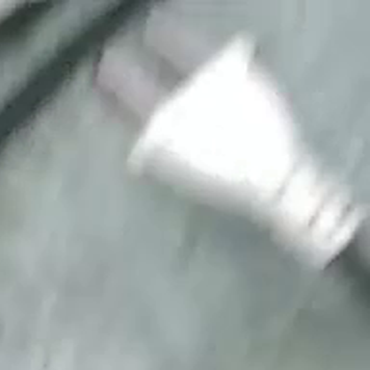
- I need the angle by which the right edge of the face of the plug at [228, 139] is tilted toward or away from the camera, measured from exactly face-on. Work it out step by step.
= Normal (right, down, forward): x=0.41, y=-0.30, z=-0.86
Result: 28° away from the camera.
